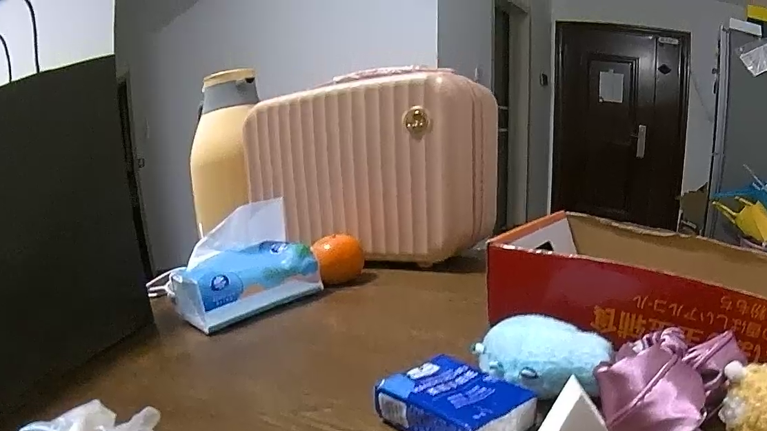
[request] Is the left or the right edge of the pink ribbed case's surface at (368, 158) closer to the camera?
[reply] Right.
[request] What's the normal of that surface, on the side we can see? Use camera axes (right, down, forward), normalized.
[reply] [-0.49, 0.16, -0.86]
